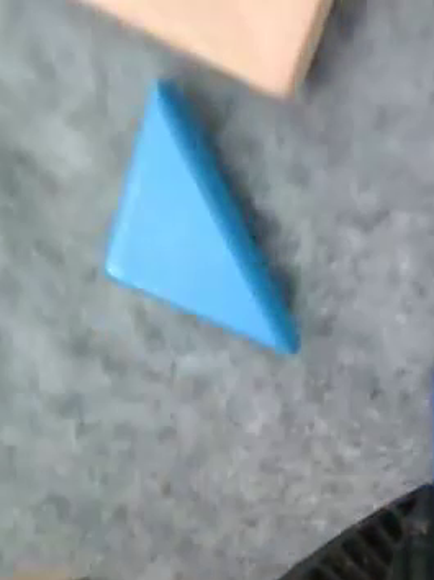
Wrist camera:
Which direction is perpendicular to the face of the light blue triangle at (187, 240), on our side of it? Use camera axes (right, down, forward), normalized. (-0.36, 0.31, -0.88)
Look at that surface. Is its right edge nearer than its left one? Yes.
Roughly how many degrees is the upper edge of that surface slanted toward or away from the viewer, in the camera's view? Toward by 16 degrees.
